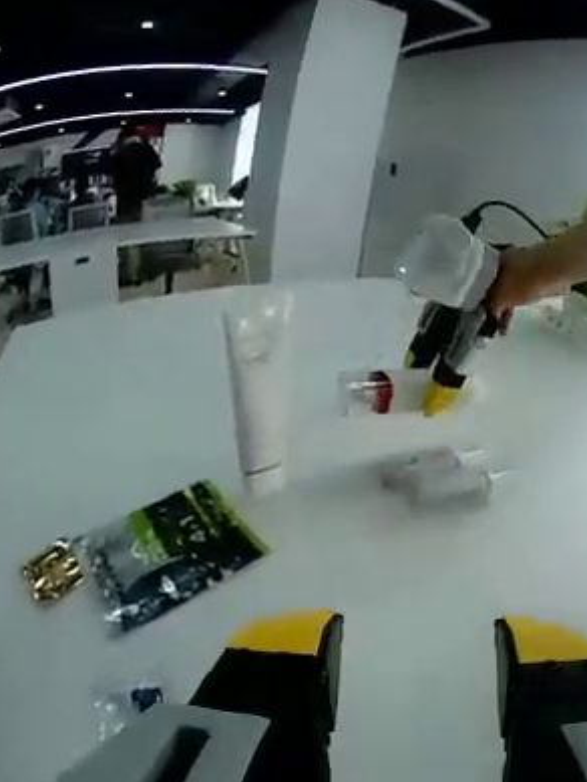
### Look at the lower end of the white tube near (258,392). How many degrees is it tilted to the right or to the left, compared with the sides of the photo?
2° to the right.

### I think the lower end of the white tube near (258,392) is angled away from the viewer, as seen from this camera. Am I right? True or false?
True.

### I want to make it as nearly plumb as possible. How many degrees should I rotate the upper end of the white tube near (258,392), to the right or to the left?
Turn it 1° to the right.

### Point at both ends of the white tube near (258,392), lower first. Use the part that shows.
(266,493) and (257,292)

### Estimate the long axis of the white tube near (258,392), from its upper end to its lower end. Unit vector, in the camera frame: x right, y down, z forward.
(0.01, 0.90, 0.43)

